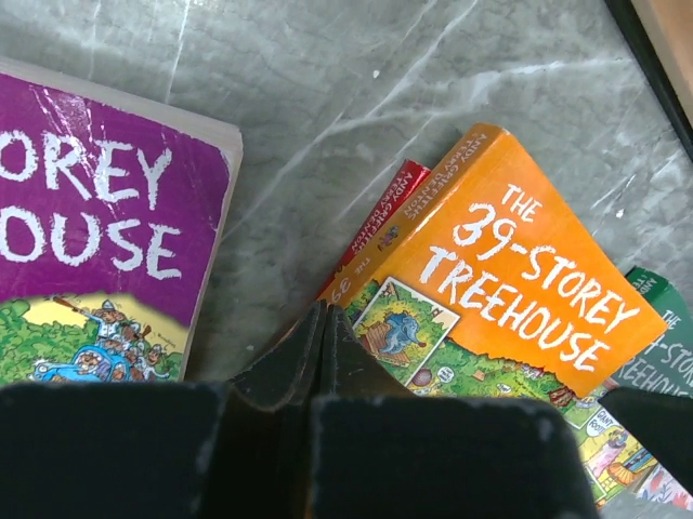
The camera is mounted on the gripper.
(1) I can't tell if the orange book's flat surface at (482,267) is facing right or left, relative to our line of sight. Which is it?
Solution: right
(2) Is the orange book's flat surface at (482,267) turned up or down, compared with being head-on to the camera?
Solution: down
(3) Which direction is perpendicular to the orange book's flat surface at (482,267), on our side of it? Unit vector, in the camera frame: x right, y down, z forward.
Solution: x=0.26, y=0.38, z=-0.89
